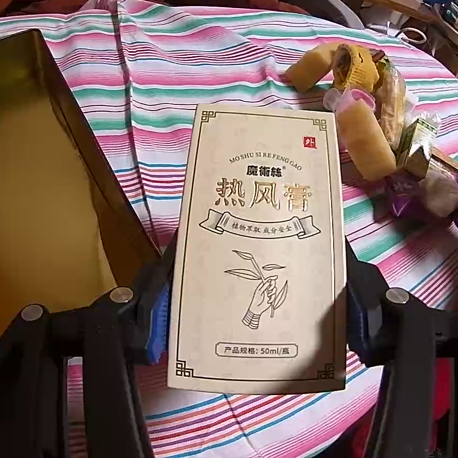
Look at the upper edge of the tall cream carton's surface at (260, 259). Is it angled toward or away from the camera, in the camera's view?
away
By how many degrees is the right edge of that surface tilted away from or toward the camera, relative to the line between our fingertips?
2° away
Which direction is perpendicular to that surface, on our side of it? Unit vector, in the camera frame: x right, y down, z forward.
(-0.03, -0.28, -0.96)
